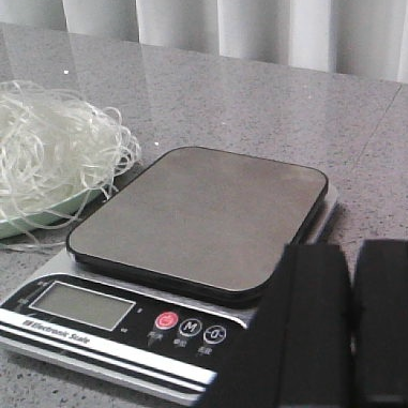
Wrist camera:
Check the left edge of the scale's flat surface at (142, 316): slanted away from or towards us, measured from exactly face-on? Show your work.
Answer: Normal (right, down, forward): (-0.14, -0.76, -0.64)
Result: away from us
